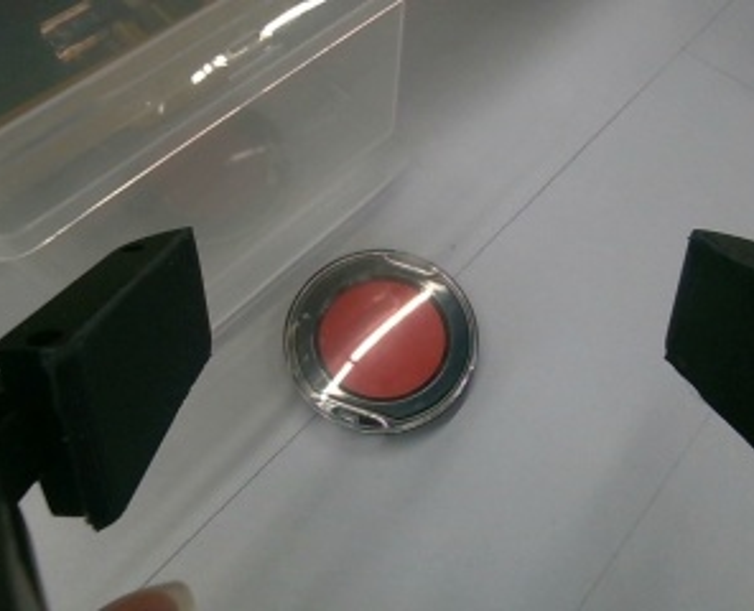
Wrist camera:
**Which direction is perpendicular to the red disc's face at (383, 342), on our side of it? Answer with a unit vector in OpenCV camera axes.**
[-0.02, -0.37, -0.93]

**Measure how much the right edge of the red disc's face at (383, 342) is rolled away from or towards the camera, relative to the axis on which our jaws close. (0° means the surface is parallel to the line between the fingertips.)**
Away from the camera by 1 degree.

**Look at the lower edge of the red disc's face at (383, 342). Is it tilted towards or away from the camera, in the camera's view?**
Towards the camera.

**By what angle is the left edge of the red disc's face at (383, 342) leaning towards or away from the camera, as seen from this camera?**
0 degrees.

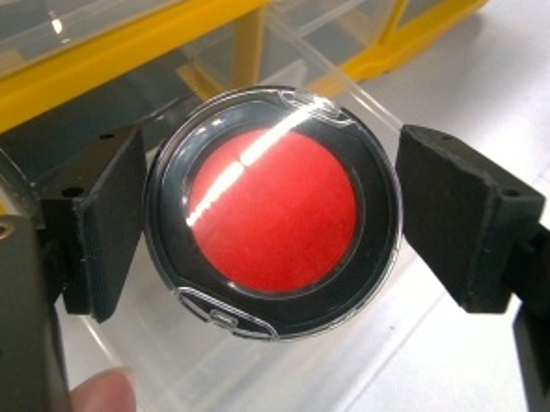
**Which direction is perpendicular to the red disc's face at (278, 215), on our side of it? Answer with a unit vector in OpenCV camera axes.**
[0.06, -0.20, -0.98]

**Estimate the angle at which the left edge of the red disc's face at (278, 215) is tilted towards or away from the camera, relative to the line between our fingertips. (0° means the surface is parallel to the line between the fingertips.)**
Away from the camera by 1 degree.

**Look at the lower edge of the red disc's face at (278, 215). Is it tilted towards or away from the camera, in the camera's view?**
Towards the camera.

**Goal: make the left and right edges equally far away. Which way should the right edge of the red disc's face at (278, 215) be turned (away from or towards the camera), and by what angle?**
Turn it towards the camera by 4 degrees.

